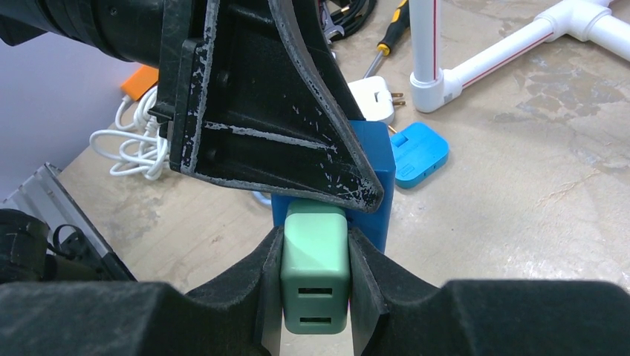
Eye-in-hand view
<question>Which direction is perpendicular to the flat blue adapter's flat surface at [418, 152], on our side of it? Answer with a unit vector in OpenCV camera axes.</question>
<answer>(-0.30, -0.50, -0.81)</answer>
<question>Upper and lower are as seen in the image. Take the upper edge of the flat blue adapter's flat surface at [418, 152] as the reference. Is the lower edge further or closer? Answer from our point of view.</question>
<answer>Closer.</answer>
